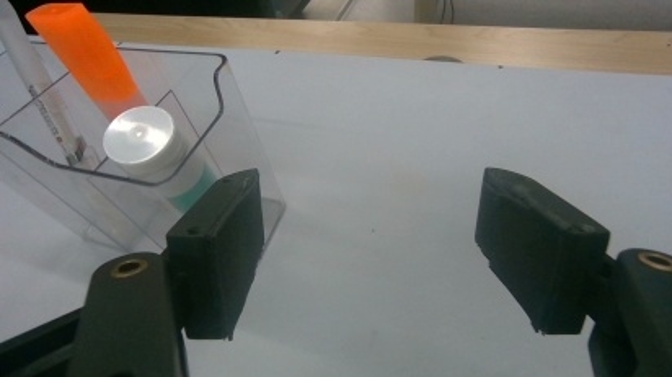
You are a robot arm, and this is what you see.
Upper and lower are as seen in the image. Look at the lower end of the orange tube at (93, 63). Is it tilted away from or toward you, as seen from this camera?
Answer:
away from me
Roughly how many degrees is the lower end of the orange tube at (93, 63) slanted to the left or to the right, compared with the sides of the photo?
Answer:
to the right by 38 degrees
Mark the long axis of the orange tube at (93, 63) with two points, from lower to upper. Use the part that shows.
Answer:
(132, 112) and (46, 3)
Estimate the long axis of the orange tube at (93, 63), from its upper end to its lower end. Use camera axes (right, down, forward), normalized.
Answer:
[0.18, 0.63, 0.75]
